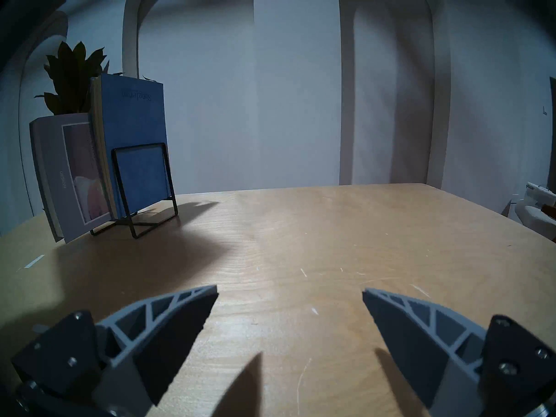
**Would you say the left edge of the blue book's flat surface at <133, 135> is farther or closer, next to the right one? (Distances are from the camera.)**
closer

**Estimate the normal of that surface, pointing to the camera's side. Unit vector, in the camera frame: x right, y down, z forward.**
[0.98, 0.08, -0.17]

